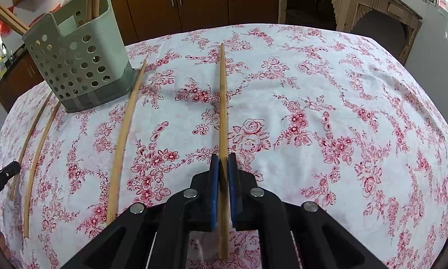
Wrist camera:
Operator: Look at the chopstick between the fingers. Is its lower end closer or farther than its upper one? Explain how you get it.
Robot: Ends: lower (224,259); upper (223,43)
Axis, upper to lower (right, down, forward): (0.01, 0.83, -0.55)
Result: closer
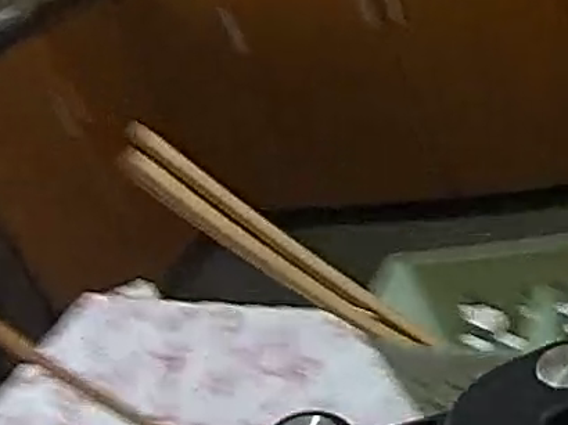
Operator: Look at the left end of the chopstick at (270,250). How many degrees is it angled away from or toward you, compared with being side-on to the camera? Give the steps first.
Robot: Ends: left (119,140); right (430,347)
Axis, right to left (right, down, forward): (-0.79, -0.52, -0.32)
Result: toward me by 20 deg
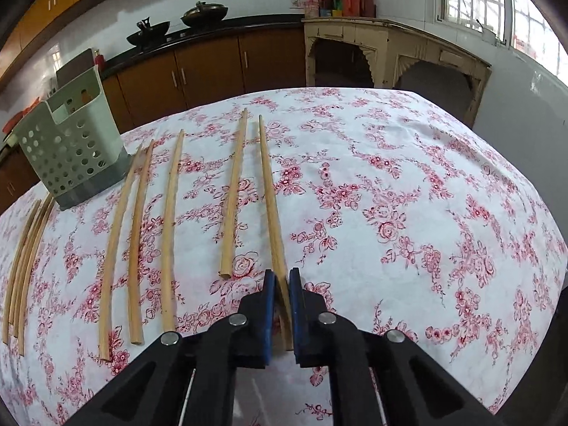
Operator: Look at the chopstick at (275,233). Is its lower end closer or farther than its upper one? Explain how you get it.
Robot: Ends: lower (291,350); upper (260,115)
Axis, upper to lower (right, down, forward): (0.13, 0.73, -0.67)
Result: closer
